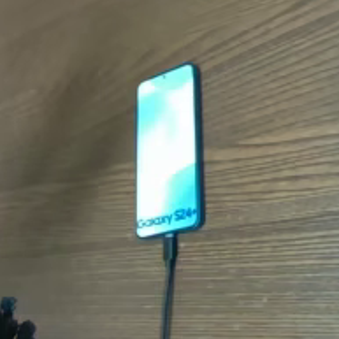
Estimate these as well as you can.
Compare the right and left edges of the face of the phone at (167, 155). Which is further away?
Left

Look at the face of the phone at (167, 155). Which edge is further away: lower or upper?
Upper

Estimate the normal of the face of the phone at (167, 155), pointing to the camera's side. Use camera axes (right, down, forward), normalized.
(-0.67, -0.20, -0.72)

